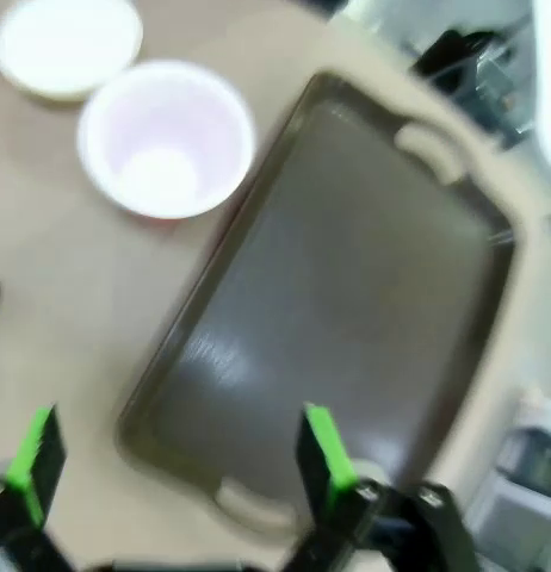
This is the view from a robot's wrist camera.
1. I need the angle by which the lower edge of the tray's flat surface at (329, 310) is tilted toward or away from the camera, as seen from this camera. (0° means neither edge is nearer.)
0 deg
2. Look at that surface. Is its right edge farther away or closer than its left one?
farther away
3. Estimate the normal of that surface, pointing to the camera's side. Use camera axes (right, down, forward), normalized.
x=0.33, y=-0.05, z=-0.94
